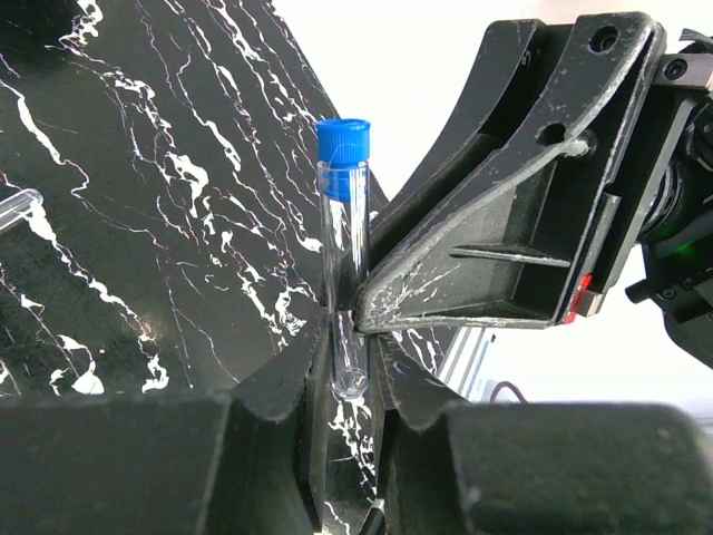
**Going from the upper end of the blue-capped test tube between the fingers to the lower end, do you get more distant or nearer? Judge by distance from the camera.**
more distant

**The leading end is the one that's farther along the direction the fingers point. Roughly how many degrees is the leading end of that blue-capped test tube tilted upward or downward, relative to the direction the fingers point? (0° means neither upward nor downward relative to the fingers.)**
up by 69 degrees

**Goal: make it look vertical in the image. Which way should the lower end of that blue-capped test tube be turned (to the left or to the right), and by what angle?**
turn it left by 1 degree

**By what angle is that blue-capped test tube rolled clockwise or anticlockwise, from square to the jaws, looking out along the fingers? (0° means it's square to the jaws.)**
anticlockwise by 1 degree

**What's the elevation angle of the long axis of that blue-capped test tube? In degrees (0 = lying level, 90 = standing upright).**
33 degrees

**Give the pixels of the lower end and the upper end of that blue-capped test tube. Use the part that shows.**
(346, 398) and (342, 119)

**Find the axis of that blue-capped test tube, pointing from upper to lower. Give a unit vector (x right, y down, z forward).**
[0.00, 0.89, 0.46]

